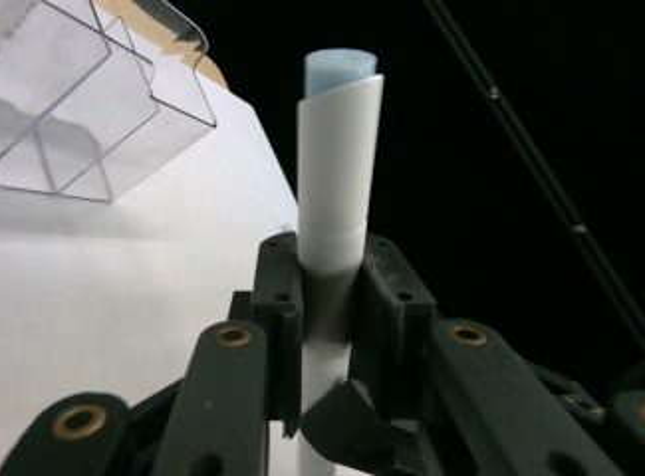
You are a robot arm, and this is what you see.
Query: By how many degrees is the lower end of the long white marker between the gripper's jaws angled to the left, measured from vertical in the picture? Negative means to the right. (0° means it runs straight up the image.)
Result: 3
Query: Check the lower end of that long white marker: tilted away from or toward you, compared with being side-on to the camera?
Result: Away from me
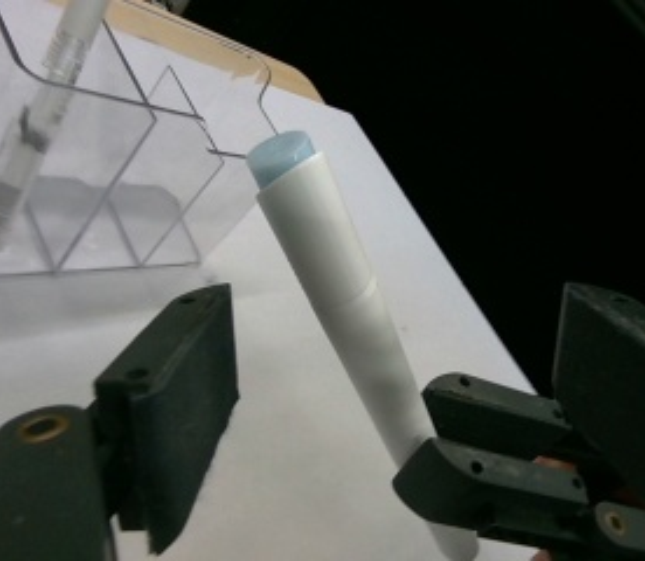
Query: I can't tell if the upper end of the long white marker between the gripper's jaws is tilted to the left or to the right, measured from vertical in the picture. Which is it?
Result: To the left
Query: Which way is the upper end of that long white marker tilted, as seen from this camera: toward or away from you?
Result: Toward me
